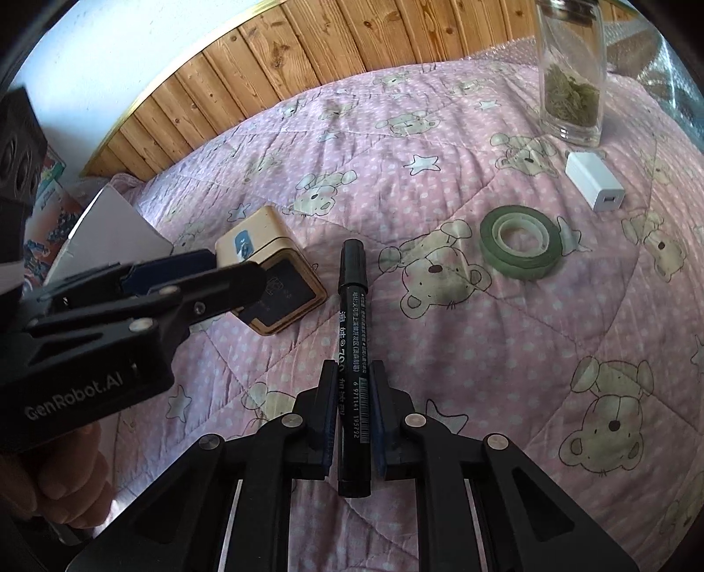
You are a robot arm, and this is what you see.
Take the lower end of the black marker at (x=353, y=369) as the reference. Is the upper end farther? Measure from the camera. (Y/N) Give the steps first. Ends: upper (x=351, y=239); lower (x=356, y=497)
Axis, lower to upper (right, down, forward): [-0.02, -0.82, 0.58]
Result: Y
